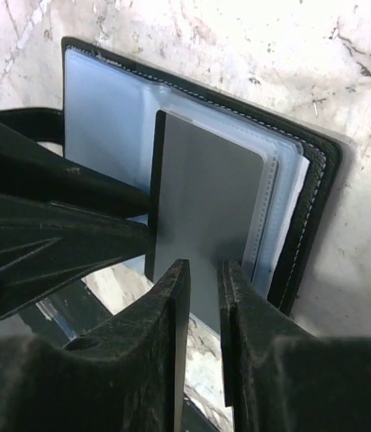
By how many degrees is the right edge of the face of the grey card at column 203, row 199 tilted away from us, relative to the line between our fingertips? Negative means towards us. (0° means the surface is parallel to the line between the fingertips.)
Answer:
-40
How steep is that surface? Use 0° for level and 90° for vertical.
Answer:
1 degree.
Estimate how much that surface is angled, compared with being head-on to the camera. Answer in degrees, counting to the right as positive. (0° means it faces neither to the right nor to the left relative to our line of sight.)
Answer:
-44
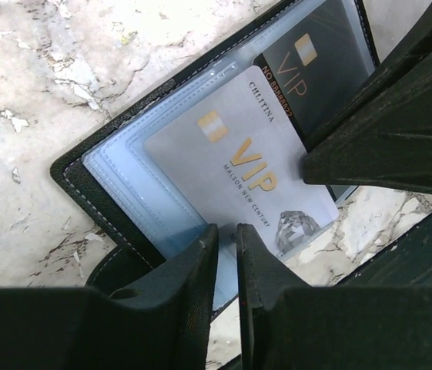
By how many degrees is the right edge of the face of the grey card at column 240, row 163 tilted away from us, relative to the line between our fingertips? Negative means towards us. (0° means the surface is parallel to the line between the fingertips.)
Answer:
18
